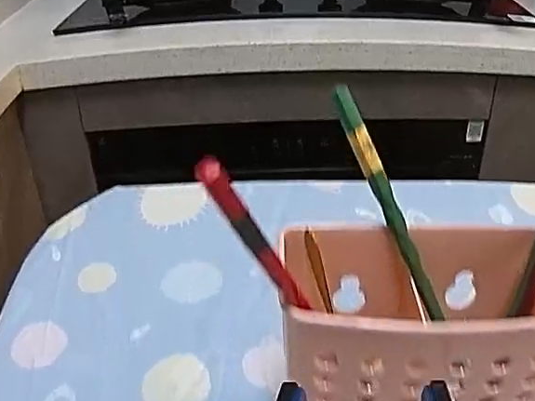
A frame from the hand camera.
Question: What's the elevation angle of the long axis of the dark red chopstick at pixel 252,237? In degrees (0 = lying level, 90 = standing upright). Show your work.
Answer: Ends: upper 200,160; lower 306,313
Axis, lower to upper (right, down, forward): (-0.37, -0.61, -0.70)
Up: (-0.03, -0.82, -0.58)
Result: 66°

